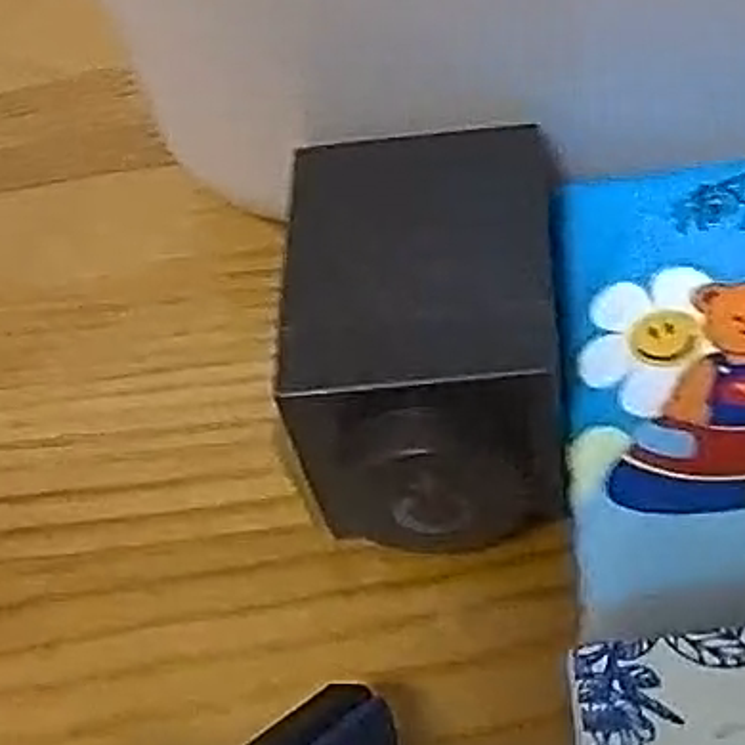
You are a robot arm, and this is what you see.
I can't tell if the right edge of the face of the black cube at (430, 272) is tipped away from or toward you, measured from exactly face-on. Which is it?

toward

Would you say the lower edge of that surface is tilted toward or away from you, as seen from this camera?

toward

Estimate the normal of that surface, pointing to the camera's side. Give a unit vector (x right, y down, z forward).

[-0.18, -0.58, -0.80]

